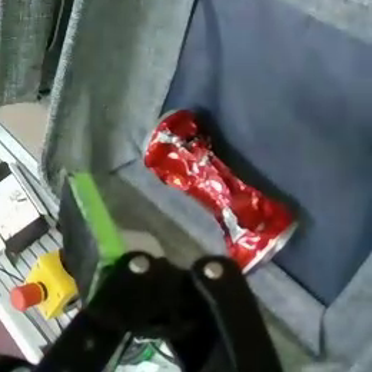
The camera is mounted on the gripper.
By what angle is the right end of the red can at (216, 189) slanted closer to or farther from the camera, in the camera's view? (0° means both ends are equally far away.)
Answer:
18° closer
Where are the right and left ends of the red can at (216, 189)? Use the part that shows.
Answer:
(278, 252) and (153, 127)
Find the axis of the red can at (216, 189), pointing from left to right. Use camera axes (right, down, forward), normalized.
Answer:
[0.67, 0.66, -0.34]
